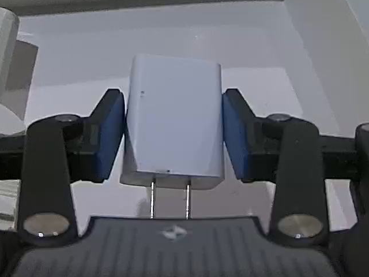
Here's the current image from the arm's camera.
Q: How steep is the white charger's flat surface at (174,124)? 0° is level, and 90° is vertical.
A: 10°
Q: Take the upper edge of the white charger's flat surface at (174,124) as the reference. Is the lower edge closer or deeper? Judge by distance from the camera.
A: Closer
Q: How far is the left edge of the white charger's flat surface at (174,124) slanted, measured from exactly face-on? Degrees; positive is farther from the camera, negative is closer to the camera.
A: -8
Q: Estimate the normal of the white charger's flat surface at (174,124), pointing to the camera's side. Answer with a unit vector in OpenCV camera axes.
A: (0.14, -0.38, -0.92)
